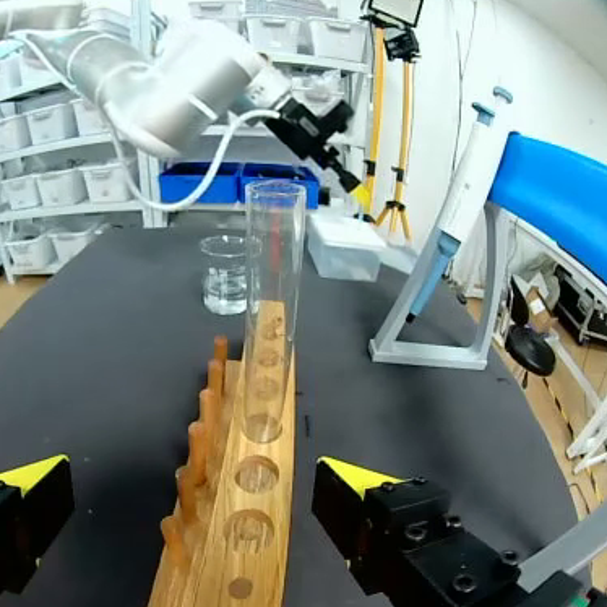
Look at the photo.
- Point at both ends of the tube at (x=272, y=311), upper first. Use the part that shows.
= (x=276, y=180) and (x=260, y=442)
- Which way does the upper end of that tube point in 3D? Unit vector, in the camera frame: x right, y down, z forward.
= [0.10, -0.88, -0.46]
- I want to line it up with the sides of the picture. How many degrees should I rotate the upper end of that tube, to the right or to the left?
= turn it left by 3°
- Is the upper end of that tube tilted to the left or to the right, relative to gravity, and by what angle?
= left by 2°
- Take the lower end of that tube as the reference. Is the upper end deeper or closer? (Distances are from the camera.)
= closer
